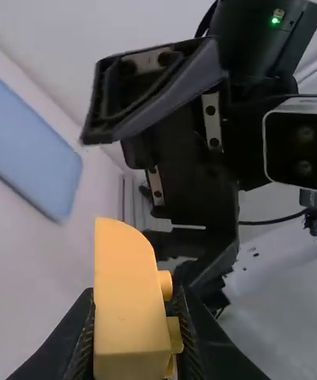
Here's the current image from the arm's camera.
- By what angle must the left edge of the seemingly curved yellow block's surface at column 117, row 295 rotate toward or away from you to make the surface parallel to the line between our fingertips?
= turn it 4° away from me
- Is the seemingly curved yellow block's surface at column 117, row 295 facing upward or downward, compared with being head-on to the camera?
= upward
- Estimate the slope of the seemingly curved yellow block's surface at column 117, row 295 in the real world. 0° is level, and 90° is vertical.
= 47°
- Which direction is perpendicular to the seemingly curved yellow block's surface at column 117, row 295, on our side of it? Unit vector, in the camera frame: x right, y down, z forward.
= (0.11, -0.82, -0.56)
